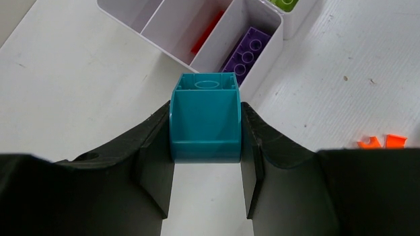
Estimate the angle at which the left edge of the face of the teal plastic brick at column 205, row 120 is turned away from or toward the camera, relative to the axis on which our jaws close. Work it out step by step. Normal (right, down, forward): [-0.04, -0.07, -1.00]
Line between the fingertips: [1.00, 0.00, -0.03]
Result: 0°
